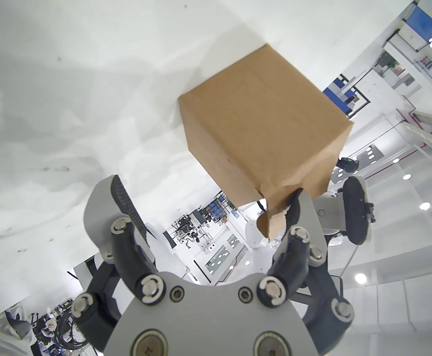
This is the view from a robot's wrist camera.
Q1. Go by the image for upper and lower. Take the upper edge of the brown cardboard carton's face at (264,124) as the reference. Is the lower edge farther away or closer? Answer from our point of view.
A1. closer

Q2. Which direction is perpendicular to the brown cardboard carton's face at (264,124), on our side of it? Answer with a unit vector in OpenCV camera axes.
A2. x=0.04, y=-0.24, z=-0.97

